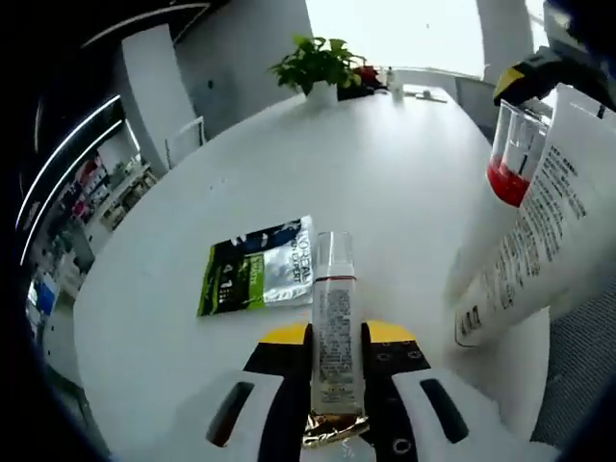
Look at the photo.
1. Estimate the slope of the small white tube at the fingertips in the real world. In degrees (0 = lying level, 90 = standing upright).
14 deg
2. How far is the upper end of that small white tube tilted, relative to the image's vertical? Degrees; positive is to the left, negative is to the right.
2
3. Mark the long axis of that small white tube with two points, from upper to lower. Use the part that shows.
(333, 232) and (339, 415)
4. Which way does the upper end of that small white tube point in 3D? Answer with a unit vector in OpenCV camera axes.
[0.03, -0.87, 0.50]
